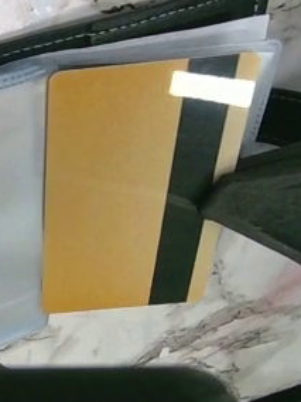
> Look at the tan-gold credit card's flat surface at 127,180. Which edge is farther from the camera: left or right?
The right edge.
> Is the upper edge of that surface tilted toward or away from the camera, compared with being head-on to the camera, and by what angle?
Toward the camera by 30°.
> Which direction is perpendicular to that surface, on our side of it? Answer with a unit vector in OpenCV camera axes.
(0.36, 0.51, -0.78)
